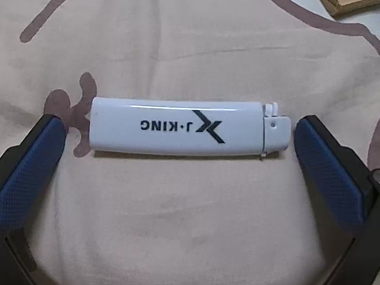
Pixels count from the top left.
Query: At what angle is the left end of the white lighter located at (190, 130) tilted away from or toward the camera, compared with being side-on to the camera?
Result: Toward by 6 degrees
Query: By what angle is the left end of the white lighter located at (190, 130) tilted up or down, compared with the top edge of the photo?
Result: Up by 2 degrees
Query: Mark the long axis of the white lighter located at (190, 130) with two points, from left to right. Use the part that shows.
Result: (89, 122) and (290, 129)
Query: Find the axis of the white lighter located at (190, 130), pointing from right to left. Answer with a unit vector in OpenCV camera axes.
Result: (-1.00, -0.04, -0.09)
